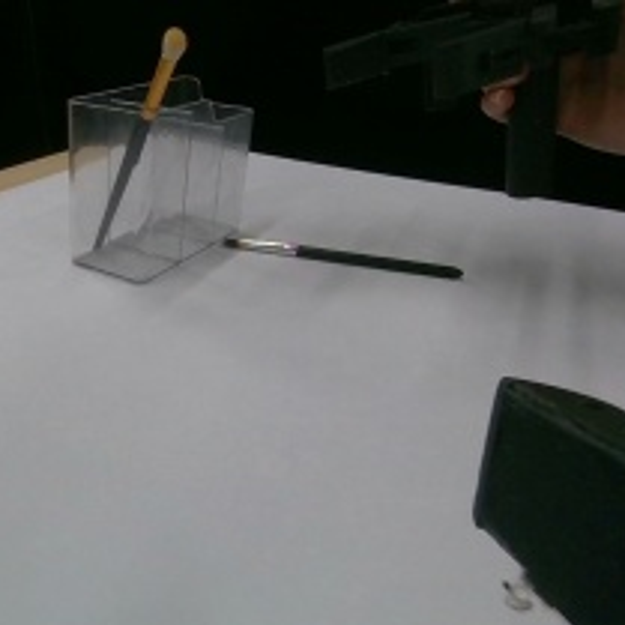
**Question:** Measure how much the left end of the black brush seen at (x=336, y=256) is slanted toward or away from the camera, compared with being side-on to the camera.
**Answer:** away by 1 deg

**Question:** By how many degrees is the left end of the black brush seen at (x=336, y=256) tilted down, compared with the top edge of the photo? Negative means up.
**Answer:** -8

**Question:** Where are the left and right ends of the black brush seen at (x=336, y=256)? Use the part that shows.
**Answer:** (x=223, y=240) and (x=462, y=274)

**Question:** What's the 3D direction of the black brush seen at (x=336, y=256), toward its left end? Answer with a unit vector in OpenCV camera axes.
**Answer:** (-0.98, -0.18, 0.03)

